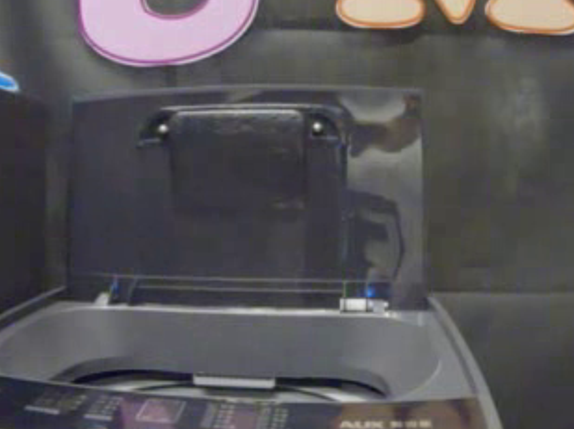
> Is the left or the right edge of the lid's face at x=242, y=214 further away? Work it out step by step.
Normal (right, down, forward): [-0.12, 0.01, -0.99]
Result: Left
